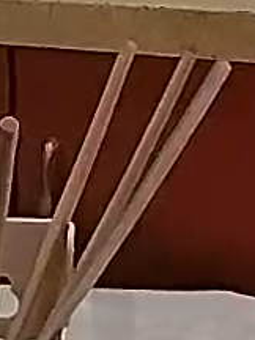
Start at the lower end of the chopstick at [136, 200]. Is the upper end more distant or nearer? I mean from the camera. Nearer
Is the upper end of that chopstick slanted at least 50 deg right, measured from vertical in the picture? No
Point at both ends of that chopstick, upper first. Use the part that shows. [227, 61] and [42, 337]
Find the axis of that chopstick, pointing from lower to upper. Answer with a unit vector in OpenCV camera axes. (0.54, -0.83, -0.14)
